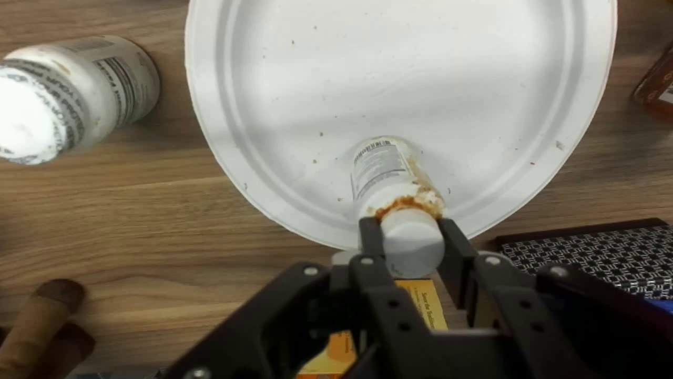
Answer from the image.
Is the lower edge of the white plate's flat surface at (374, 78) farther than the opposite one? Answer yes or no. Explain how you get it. Normal (right, down, forward): (-0.03, 0.44, -0.90)
Result: yes
